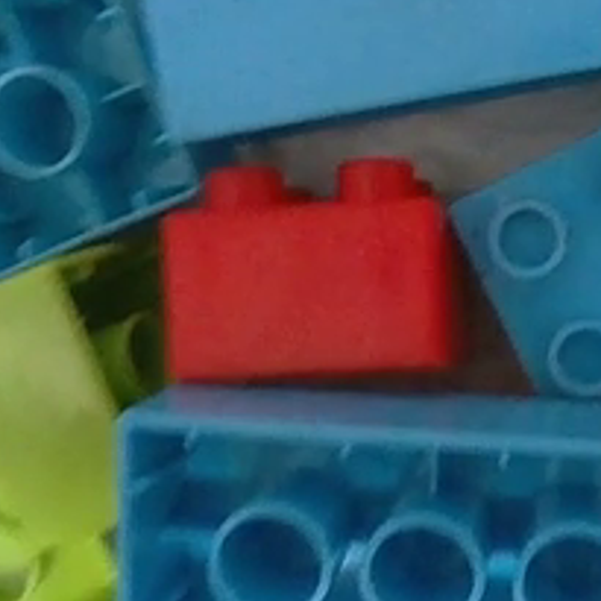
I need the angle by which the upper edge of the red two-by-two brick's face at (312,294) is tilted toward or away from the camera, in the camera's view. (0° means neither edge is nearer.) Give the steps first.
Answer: Normal (right, down, forward): x=-0.24, y=-0.03, z=-0.97
Result: 2° away from the camera
